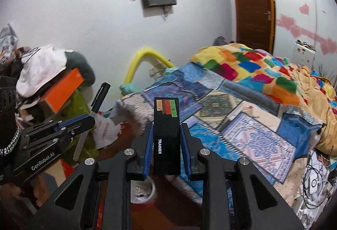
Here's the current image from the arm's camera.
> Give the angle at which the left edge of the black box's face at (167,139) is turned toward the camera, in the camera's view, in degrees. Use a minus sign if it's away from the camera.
6
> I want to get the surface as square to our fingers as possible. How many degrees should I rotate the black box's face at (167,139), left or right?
turn it 5° left
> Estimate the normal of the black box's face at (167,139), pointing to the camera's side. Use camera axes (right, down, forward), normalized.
[0.10, -0.27, -0.96]
